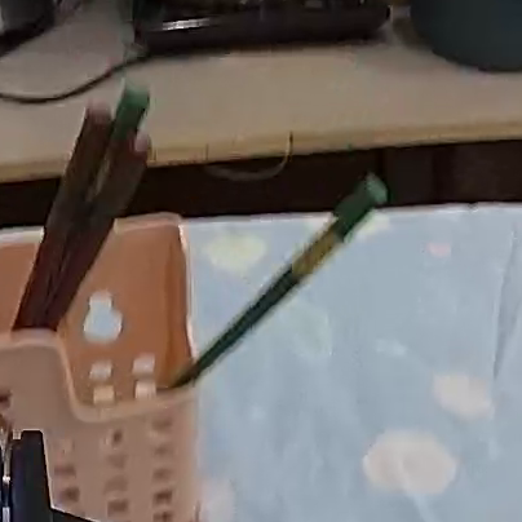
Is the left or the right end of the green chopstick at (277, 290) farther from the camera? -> the left end
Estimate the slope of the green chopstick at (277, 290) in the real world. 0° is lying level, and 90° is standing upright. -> 55 degrees
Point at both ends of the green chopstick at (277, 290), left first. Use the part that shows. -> (168, 395) and (382, 182)
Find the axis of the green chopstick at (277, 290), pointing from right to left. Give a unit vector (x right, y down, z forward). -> [-0.53, 0.56, 0.63]
